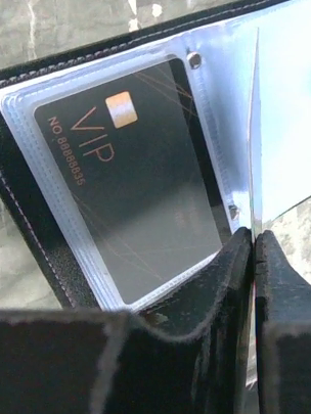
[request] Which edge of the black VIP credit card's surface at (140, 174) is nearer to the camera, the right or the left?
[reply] The left edge.
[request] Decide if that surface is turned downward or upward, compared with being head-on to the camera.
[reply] Downward.
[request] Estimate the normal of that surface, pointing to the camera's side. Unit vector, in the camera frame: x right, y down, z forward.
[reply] x=0.41, y=0.35, z=-0.84
